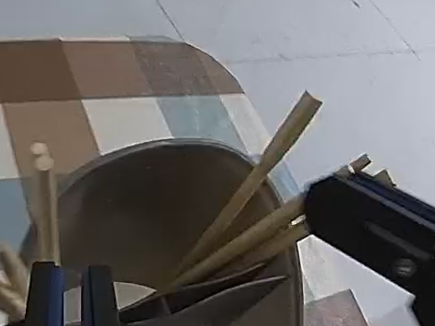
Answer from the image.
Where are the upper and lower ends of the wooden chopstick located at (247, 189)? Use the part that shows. (314, 97) and (175, 278)
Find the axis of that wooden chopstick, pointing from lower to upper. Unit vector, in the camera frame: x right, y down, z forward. (0.55, -0.75, -0.36)
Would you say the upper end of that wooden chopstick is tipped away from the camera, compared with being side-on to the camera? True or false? false
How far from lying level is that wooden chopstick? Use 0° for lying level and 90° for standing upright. 68 degrees
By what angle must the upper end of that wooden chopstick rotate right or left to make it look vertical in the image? turn it 38 degrees left
